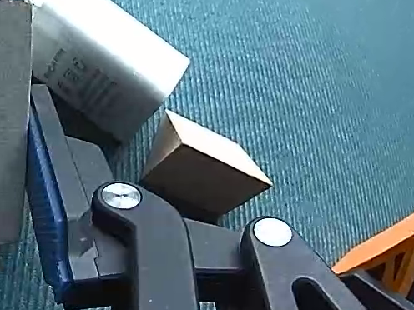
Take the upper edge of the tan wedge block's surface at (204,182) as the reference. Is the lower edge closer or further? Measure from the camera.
further
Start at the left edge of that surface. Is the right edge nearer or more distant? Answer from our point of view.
nearer
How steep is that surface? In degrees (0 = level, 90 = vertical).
88 degrees
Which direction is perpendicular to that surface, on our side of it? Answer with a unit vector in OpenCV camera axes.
[-0.18, 0.81, -0.56]
